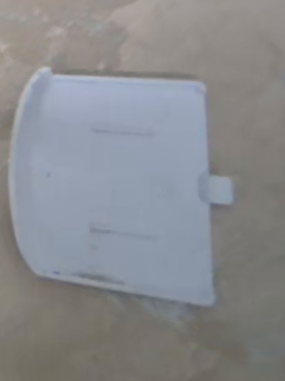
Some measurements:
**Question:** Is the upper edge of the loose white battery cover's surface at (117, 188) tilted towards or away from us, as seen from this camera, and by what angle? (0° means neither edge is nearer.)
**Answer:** Away from us by 7°.

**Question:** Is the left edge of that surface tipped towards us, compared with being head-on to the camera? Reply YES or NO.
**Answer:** YES

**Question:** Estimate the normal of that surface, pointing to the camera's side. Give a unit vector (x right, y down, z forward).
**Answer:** (0.18, -0.12, -0.98)

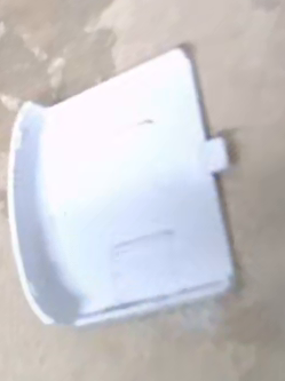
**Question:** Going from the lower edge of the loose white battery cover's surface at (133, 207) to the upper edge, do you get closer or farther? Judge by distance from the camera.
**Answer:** Farther.

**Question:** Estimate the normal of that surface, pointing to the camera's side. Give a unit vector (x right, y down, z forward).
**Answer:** (-0.47, -0.25, -0.85)

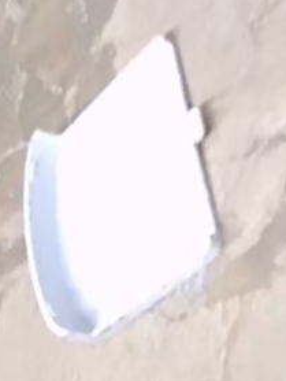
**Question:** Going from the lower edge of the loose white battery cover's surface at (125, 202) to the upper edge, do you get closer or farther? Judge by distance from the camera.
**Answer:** Farther.

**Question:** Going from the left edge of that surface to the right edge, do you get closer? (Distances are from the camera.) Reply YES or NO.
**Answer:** YES

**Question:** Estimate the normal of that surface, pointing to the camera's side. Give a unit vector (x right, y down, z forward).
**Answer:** (-0.71, -0.29, -0.64)

